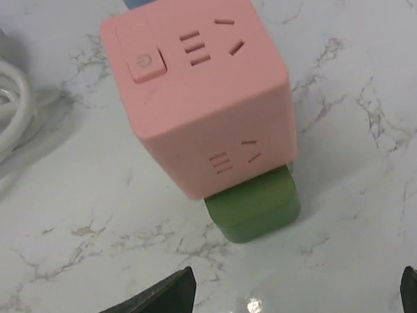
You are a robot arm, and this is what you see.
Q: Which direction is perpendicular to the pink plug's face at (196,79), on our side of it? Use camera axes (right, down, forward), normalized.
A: x=-0.25, y=-0.45, z=-0.86
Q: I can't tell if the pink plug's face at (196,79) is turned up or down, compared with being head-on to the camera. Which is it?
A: Up
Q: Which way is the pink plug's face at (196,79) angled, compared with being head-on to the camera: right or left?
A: Left
